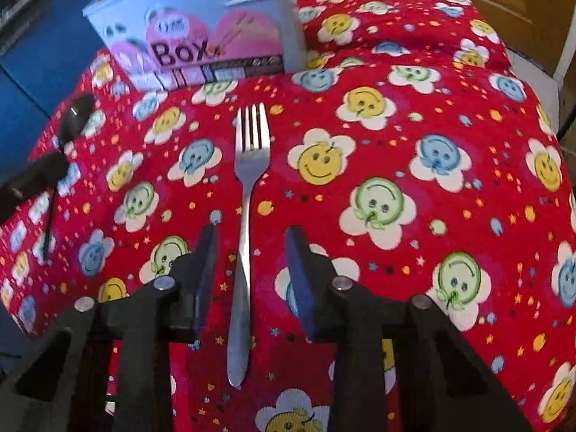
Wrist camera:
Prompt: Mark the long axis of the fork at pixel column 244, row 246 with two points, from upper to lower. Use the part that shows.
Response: column 254, row 102 and column 235, row 387

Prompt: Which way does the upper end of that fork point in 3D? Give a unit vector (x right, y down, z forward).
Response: x=0.00, y=-0.93, z=0.37

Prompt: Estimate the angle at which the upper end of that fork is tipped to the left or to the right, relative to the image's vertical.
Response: right by 4 deg

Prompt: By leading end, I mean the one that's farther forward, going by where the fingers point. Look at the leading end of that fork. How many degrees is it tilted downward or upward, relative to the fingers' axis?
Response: up by 43 deg

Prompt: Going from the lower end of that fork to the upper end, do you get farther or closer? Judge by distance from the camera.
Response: farther

